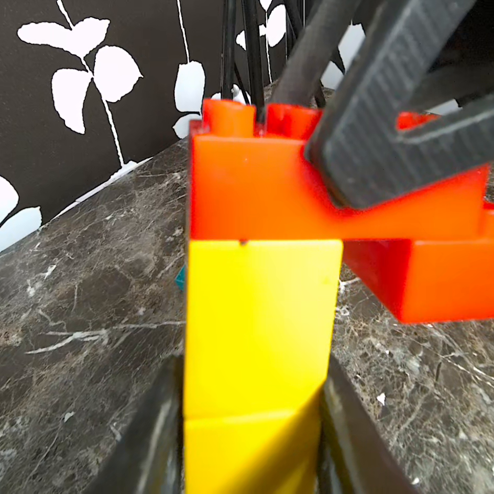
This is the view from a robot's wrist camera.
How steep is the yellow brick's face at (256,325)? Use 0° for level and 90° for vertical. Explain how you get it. Normal (right, down, forward): [0.12, 0.36, -0.93]
Up: [-0.09, -0.68, -0.72]
Result: 66 degrees
